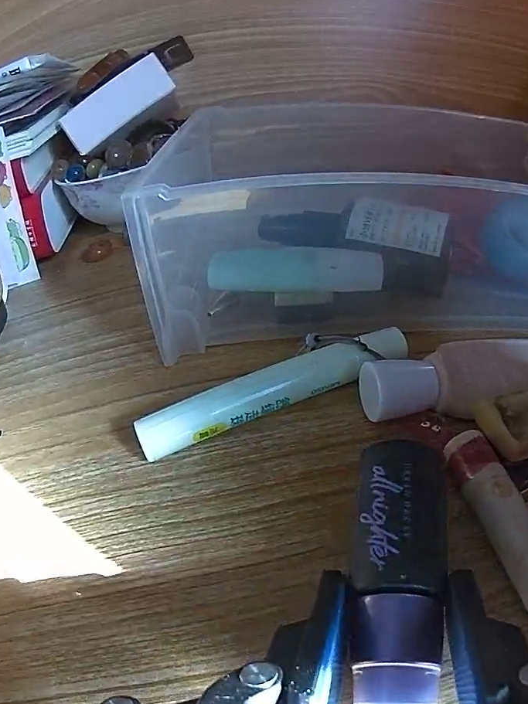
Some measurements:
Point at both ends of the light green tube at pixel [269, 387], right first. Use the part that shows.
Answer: [403, 335] and [139, 446]
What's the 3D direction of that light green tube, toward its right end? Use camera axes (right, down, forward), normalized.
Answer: x=0.91, y=-0.35, z=0.23
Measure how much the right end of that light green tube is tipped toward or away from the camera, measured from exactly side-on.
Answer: 13 deg away from the camera
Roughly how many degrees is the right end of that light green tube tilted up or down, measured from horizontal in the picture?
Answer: 23 deg up
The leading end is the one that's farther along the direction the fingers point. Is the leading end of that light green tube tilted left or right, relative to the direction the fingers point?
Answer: Right
